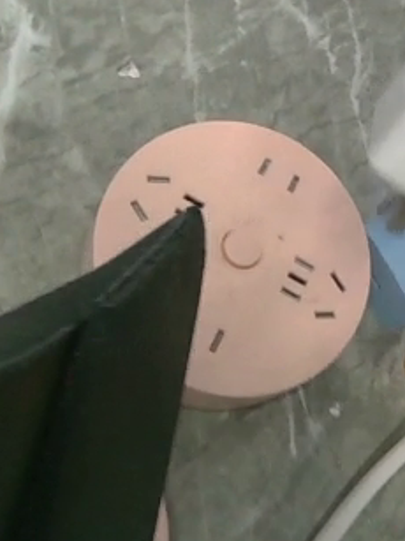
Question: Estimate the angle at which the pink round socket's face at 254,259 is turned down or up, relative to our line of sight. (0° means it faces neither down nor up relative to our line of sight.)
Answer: 18° up

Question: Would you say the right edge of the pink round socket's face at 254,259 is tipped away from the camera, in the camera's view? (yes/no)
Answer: Yes

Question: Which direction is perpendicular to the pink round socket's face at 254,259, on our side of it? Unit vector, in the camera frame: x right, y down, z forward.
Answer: (0.25, -0.27, -0.93)

